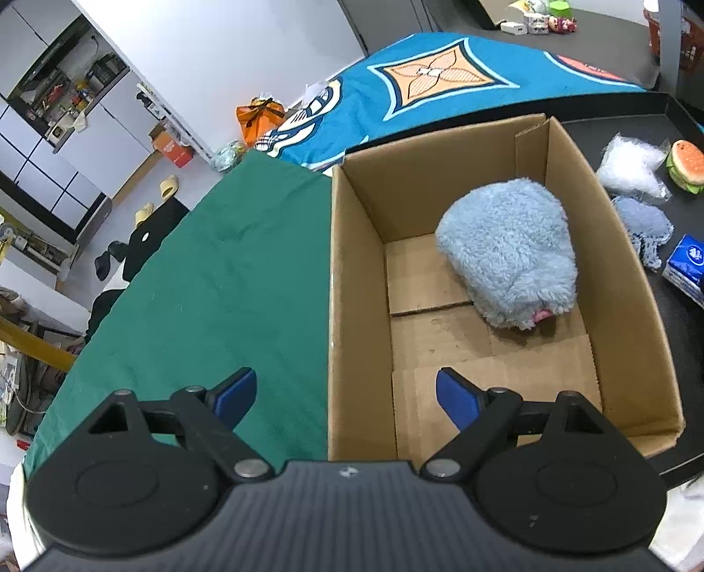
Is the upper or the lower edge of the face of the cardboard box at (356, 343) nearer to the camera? lower
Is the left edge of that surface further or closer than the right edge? closer
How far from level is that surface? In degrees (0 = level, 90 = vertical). 90 degrees
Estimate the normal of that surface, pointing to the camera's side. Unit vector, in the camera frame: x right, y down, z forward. x=0.92, y=-0.21, z=-0.34
